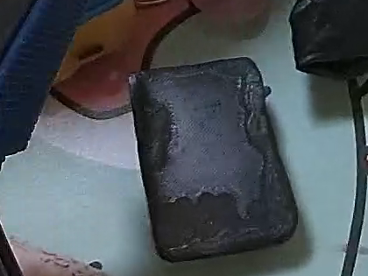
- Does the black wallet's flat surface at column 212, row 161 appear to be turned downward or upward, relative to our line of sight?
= upward
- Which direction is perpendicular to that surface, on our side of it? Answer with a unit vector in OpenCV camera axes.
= [-0.02, -0.29, -0.96]
